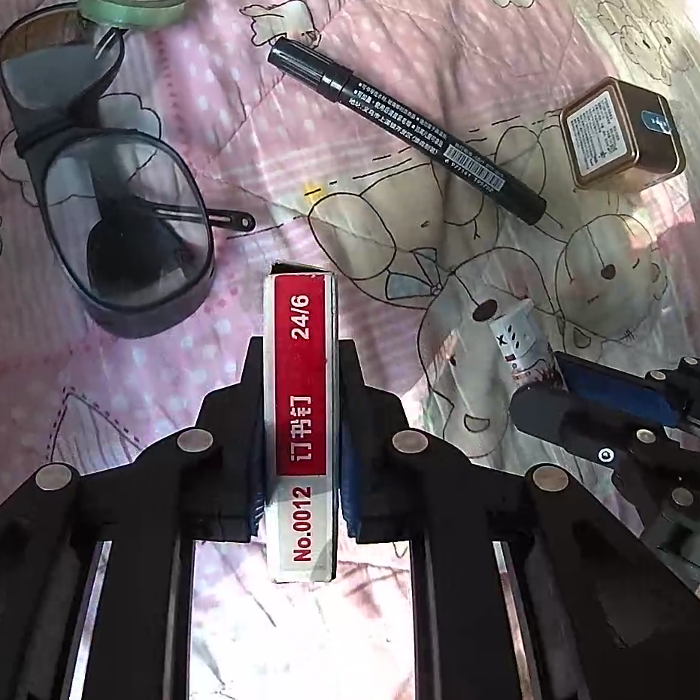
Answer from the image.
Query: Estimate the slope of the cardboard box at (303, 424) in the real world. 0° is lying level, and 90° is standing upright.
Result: 9°
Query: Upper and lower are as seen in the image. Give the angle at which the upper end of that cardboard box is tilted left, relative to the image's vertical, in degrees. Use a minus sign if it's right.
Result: 1
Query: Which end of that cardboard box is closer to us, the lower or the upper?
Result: the upper end
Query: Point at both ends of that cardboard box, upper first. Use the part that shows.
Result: (300, 264) and (307, 581)
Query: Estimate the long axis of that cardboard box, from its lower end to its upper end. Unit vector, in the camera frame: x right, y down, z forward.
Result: (-0.02, -0.99, -0.16)
